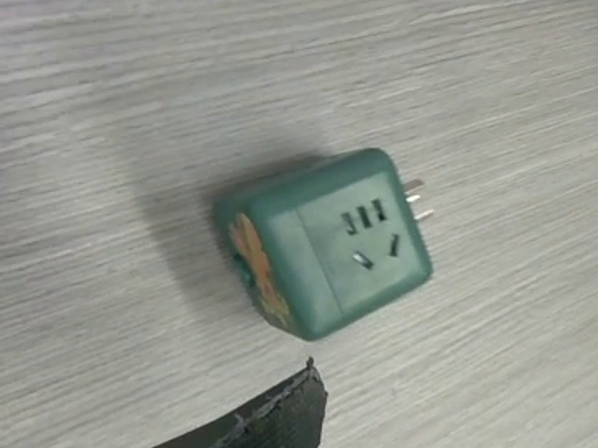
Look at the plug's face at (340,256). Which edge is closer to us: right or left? Left
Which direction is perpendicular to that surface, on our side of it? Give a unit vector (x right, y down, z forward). x=0.32, y=-0.02, z=-0.95
